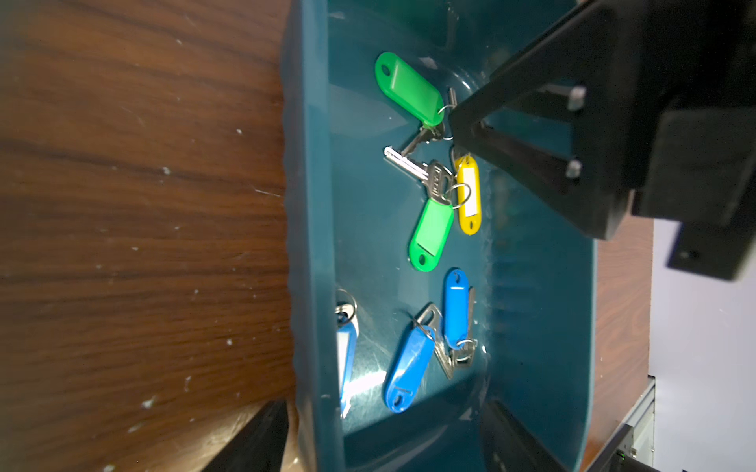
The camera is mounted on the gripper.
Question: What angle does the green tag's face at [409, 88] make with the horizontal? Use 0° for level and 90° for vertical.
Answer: 4 degrees

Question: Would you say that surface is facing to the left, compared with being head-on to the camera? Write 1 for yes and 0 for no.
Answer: 0

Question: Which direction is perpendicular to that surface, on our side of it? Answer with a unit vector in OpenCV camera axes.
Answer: x=0.52, y=0.01, z=-0.85

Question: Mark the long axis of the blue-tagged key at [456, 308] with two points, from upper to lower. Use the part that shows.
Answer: [457, 269] and [454, 349]

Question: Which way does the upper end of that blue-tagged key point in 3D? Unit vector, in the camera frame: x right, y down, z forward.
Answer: x=0.03, y=-1.00, z=0.05

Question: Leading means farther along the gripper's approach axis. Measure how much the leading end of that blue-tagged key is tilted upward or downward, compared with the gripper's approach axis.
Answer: upward by 63 degrees

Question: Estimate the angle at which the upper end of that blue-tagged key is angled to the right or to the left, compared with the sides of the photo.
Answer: to the right by 2 degrees

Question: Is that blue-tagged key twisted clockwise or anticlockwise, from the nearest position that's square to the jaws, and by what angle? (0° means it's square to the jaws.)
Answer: clockwise by 2 degrees

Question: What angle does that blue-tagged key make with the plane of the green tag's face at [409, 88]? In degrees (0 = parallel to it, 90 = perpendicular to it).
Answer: 2 degrees

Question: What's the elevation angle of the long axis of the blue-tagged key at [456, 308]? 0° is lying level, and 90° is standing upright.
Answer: 0 degrees

